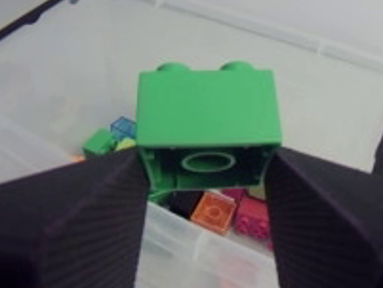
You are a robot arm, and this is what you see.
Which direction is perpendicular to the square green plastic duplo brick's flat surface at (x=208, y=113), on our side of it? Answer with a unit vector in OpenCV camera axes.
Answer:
x=-0.07, y=-0.41, z=-0.91
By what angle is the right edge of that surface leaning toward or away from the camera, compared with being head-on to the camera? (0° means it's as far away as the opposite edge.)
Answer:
2 deg toward
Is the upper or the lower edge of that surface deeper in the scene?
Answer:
Upper
